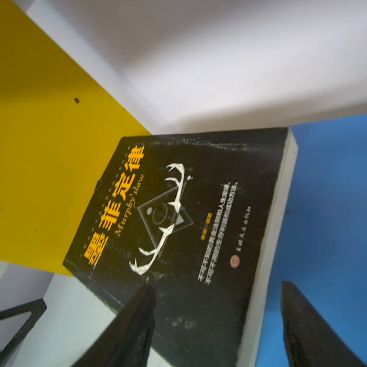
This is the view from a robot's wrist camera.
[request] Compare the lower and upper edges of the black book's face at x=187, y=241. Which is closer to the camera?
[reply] Lower.
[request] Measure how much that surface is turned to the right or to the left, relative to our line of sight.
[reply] 40° left.
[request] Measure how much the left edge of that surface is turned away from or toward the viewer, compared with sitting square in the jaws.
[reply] 32° away.
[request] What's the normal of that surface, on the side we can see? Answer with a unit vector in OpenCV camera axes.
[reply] (-0.63, -0.41, -0.66)
